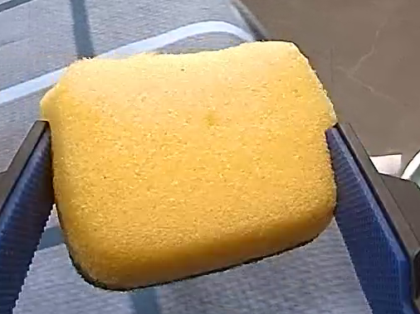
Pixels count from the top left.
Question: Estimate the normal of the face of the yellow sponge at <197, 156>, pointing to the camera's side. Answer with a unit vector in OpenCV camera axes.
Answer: (0.13, -0.42, -0.90)

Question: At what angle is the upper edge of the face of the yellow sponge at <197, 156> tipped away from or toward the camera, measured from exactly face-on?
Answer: 25 degrees away from the camera

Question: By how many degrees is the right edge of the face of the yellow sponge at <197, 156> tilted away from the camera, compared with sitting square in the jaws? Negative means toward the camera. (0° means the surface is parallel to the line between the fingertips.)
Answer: 5

